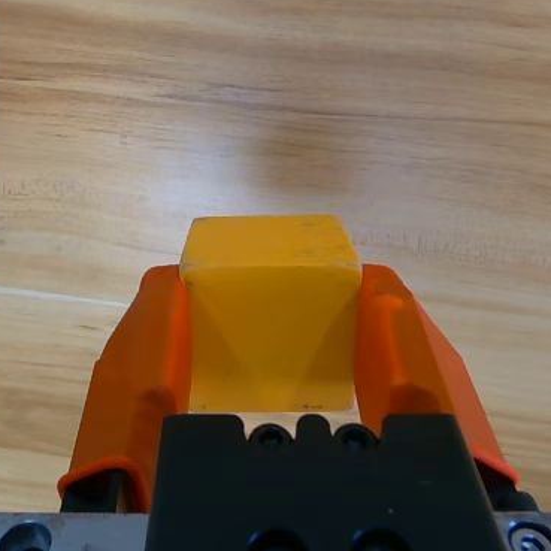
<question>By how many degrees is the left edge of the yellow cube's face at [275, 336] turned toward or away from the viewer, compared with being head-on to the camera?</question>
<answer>Toward the viewer by 2 deg</answer>
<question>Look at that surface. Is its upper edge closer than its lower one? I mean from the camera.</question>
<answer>Yep</answer>
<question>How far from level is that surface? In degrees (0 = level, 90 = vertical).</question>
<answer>8 deg</answer>
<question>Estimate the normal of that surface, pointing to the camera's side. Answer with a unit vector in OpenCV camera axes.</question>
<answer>(0.03, 0.46, -0.89)</answer>
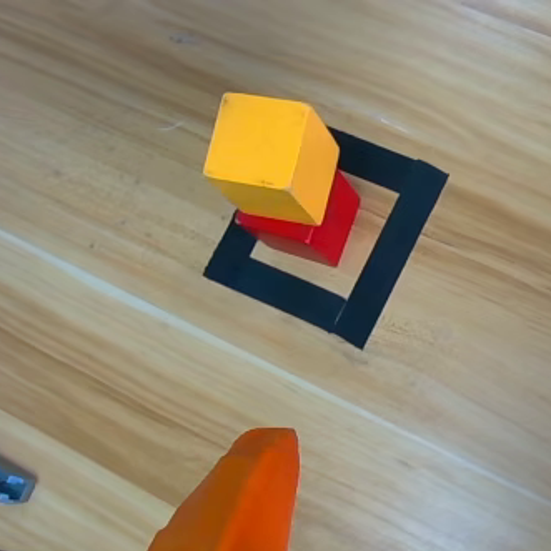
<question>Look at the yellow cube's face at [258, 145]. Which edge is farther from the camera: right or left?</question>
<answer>The left edge</answer>
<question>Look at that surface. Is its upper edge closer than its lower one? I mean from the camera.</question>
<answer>Nope</answer>
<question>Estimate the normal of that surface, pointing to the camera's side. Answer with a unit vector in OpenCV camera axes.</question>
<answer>(-0.40, -0.26, -0.88)</answer>
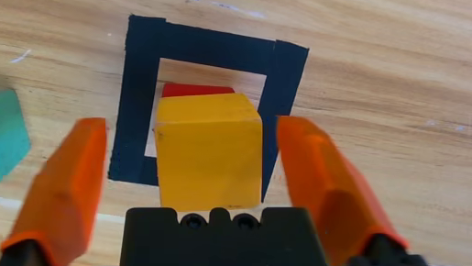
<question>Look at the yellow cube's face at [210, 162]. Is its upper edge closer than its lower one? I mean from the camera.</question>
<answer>Yep</answer>
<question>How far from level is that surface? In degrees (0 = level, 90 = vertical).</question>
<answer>1 deg</answer>
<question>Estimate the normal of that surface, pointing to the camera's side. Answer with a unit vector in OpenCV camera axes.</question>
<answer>(0.13, 0.36, -0.92)</answer>
